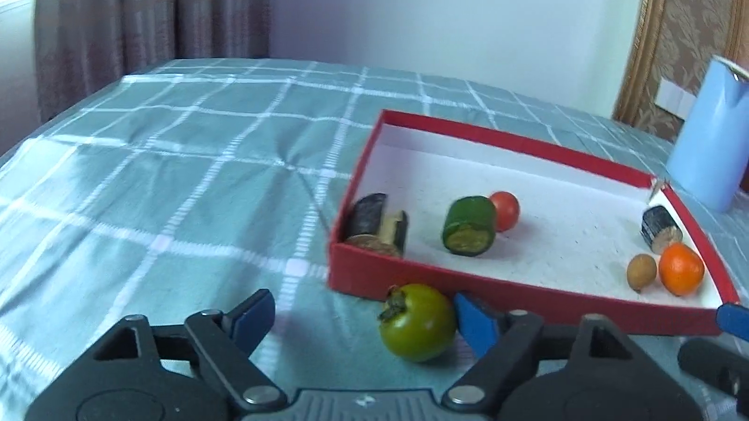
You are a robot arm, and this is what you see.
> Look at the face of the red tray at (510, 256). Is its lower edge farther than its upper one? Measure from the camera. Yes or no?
No
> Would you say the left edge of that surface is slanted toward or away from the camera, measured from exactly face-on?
Toward
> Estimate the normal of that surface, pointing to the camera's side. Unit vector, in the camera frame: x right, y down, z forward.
(0.12, -0.79, -0.60)
